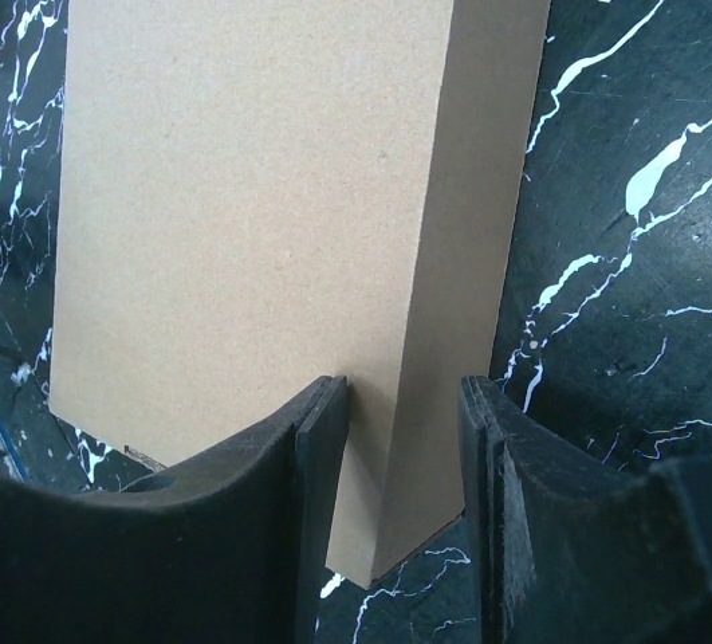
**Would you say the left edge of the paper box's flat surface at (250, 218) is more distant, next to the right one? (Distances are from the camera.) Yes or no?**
yes

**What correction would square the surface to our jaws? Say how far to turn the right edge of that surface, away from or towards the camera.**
turn it 32° away from the camera

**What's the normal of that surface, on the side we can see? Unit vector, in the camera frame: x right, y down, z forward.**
(-0.61, 0.04, -0.79)

